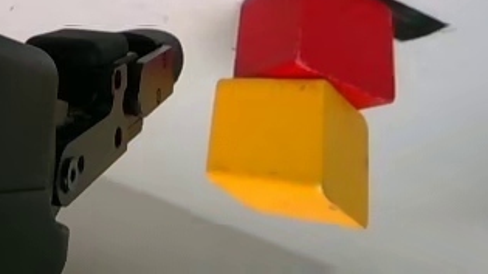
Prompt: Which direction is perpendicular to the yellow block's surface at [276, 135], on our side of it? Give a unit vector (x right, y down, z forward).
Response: x=-0.48, y=-0.31, z=-0.82

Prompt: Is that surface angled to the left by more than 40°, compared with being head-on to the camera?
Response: no

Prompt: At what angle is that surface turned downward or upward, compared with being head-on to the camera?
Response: upward by 20°

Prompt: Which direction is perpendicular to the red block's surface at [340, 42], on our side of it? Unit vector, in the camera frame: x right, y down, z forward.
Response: x=0.56, y=-0.16, z=-0.81

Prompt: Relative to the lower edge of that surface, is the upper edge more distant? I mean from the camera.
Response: yes

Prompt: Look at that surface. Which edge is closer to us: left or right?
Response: the left edge

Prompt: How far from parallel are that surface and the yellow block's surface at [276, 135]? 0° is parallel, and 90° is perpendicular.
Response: 63°

